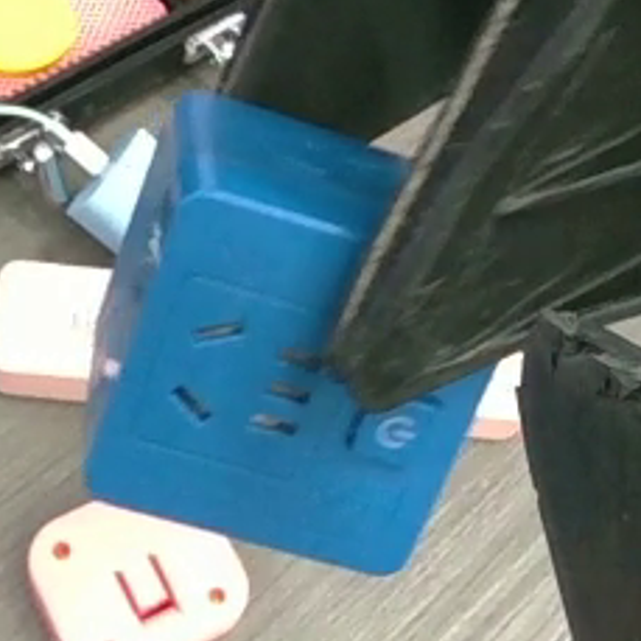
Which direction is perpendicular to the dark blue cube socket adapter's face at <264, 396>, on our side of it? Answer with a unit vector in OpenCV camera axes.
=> x=0.08, y=0.45, z=-0.89
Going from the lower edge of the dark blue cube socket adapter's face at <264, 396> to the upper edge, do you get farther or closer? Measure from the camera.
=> Closer.
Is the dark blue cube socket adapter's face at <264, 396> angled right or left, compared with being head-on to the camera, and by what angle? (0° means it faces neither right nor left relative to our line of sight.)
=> Right by 2°.
